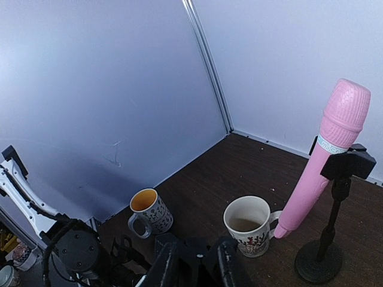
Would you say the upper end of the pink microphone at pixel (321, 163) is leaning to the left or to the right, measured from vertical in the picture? right
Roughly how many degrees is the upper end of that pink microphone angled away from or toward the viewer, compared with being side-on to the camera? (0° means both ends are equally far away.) 36° toward
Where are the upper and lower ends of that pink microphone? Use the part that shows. (354, 82) and (277, 238)
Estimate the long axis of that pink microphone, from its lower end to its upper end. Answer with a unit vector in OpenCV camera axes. x=0.04, y=-0.82, z=-0.57
